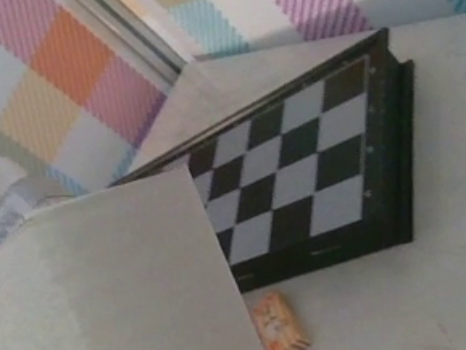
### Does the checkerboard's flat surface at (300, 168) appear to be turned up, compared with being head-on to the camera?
Yes

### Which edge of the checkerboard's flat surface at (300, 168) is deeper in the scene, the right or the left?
The left edge

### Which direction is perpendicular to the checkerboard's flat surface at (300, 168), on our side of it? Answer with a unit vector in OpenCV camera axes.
x=-0.65, y=-0.53, z=-0.54

